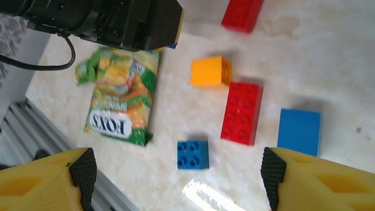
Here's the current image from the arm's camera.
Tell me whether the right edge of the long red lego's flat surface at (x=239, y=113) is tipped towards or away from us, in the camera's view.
Towards.
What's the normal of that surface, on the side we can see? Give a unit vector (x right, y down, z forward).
x=-0.49, y=-0.12, z=-0.86
